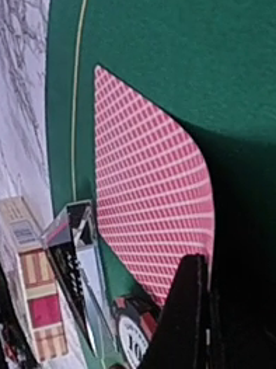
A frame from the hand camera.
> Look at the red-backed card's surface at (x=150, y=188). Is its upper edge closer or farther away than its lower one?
Closer.
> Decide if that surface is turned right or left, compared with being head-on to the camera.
Left.
